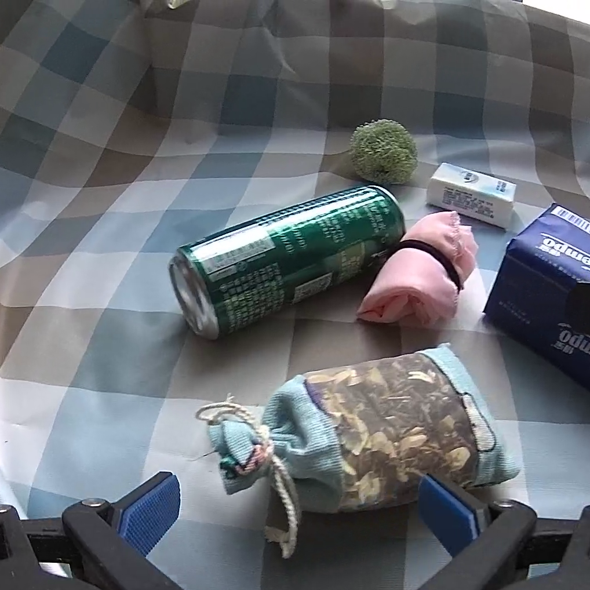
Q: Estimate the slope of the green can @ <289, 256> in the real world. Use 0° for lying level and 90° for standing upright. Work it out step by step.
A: Ends: left <179, 307>; right <401, 210>
Axis, right to left (right, down, forward): x=-0.82, y=0.41, z=-0.40
Up: x=-0.01, y=-0.75, z=-0.66
Result: 1 degree.
